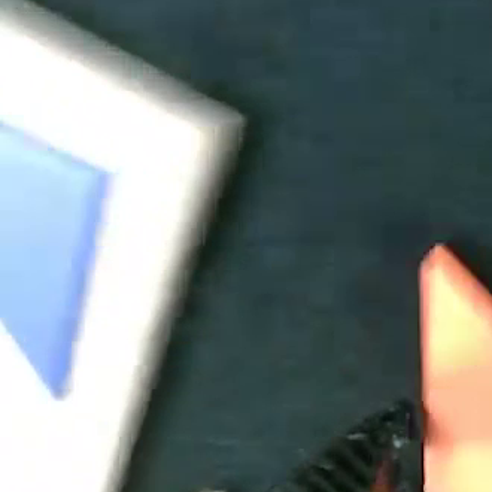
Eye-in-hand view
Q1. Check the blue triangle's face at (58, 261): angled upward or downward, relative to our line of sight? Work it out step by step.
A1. Normal (right, down, forward): x=-0.30, y=0.44, z=-0.85
Result: Downward

